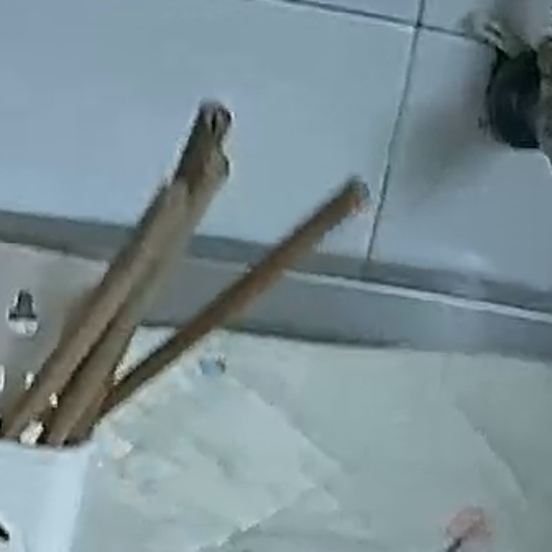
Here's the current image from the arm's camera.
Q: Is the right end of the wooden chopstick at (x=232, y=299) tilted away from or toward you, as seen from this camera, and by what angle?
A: 36° toward
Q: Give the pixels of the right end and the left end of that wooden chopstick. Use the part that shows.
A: (x=364, y=184) and (x=97, y=412)
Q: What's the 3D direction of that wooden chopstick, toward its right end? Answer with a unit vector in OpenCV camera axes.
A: [0.65, -0.54, -0.53]
